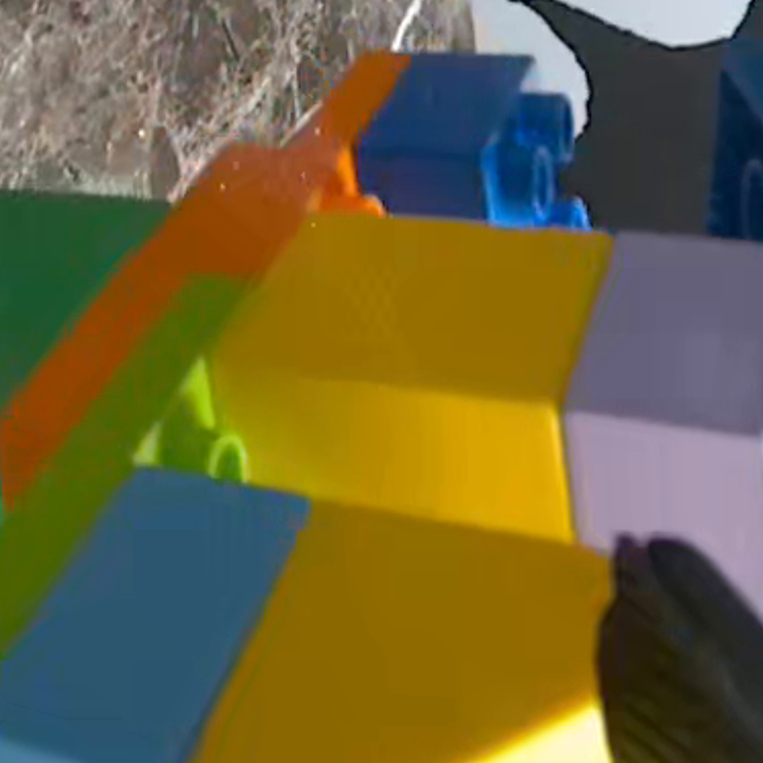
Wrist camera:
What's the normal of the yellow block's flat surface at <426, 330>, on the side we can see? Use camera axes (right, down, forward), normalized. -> x=-0.13, y=-0.79, z=-0.60
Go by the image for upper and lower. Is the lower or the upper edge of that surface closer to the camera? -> the lower edge
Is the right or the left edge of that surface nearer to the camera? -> the right edge
